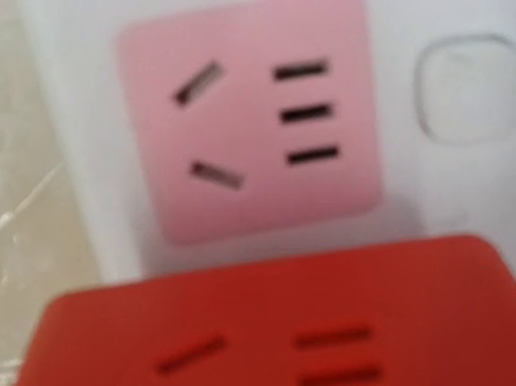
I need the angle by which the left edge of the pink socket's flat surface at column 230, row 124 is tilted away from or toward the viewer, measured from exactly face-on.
1° toward
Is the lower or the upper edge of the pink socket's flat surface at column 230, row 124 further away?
lower
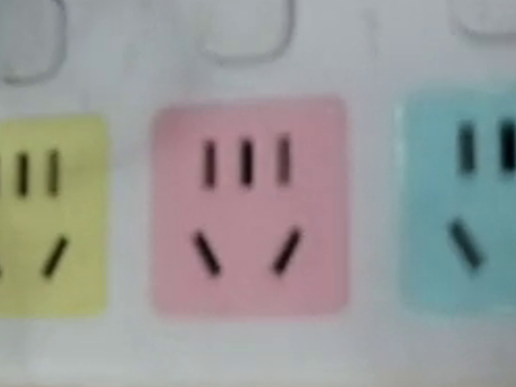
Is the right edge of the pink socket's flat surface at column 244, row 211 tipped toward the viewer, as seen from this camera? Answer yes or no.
yes
